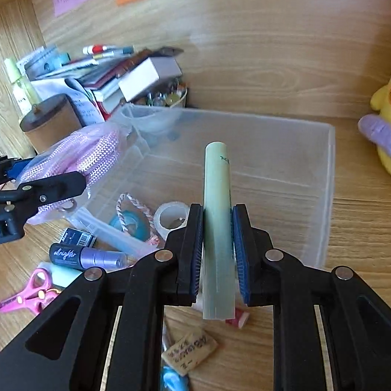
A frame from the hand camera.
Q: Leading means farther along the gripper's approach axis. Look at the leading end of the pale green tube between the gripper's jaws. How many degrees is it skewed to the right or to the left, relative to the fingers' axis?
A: 0°.
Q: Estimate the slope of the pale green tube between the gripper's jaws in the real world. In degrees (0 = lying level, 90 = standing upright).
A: 5°.
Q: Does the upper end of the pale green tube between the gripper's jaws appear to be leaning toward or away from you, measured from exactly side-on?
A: Away.
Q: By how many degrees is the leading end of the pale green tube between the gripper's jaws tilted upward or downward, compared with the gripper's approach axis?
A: Up by 32°.
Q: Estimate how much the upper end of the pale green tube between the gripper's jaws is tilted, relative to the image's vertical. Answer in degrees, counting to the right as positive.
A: 0
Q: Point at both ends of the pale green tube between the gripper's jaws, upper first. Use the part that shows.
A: (217, 142) and (219, 320)
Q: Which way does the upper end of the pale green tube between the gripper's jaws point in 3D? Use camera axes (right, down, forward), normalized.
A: [0.05, -0.84, 0.55]
